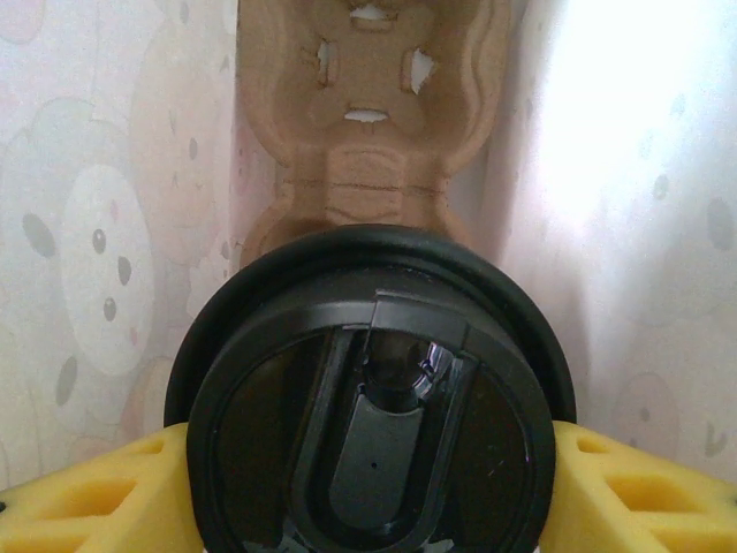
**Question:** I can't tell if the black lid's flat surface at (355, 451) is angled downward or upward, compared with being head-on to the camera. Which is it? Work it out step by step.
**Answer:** Normal (right, down, forward): (0.01, 0.18, -0.98)
Result: down

